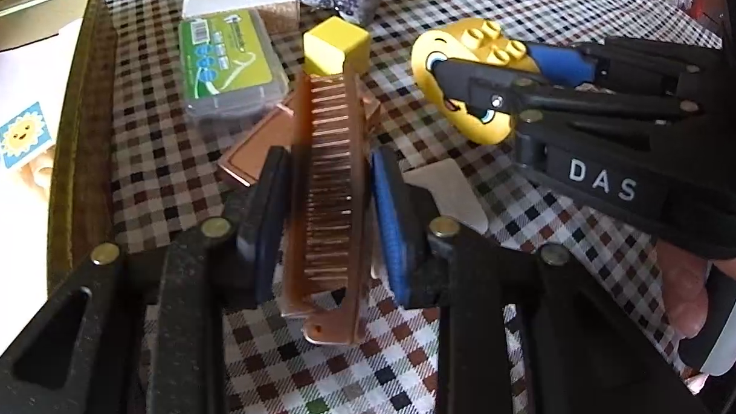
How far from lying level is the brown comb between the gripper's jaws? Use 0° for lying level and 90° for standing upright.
13°
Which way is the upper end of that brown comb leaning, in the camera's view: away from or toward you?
away from me
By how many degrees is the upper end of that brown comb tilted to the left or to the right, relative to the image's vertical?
to the right by 3°
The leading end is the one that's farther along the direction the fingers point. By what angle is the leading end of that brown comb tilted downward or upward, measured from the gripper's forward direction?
upward by 38°
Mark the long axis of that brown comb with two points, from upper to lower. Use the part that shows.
column 334, row 68 and column 319, row 343
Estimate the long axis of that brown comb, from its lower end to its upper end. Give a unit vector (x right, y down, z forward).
x=0.01, y=-0.97, z=0.25
